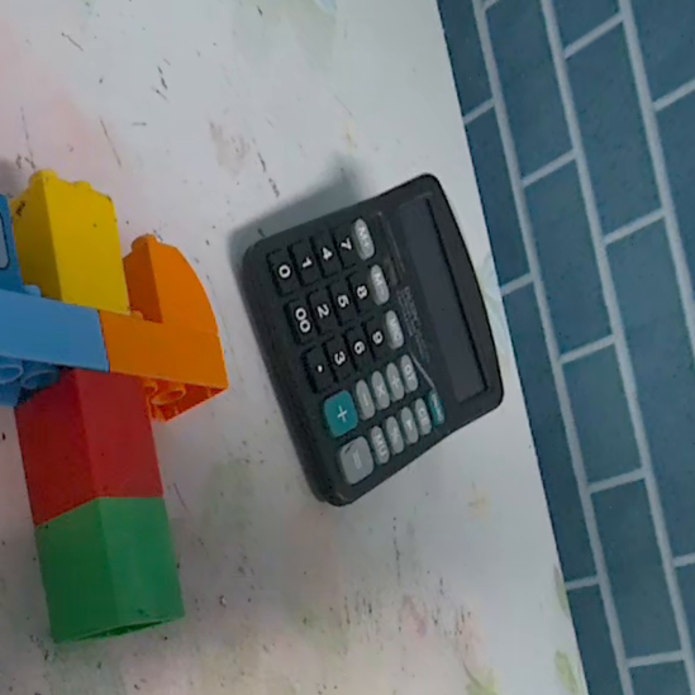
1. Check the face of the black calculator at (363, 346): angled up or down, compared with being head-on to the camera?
Up
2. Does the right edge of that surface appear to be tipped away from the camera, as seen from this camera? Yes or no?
Yes
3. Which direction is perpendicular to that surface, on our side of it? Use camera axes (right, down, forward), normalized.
[0.77, -0.31, -0.56]
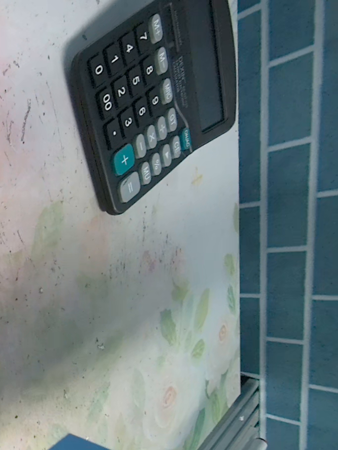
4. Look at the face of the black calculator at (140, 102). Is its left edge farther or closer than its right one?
Closer
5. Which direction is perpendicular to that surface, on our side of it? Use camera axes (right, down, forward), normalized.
[0.88, 0.03, -0.48]
